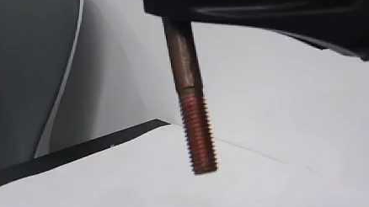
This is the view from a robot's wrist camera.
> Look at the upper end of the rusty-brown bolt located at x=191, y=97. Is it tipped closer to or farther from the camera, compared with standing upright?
farther
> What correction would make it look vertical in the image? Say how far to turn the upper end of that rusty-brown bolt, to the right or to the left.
turn it 11° right
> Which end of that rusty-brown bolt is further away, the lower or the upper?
upper
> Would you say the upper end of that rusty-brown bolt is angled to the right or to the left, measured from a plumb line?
left
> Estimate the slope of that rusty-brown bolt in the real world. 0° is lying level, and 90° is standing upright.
59°
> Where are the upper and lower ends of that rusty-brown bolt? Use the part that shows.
x=175, y=16 and x=206, y=172
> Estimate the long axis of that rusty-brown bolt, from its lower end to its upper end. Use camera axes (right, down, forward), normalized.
x=-0.18, y=-0.97, z=0.15
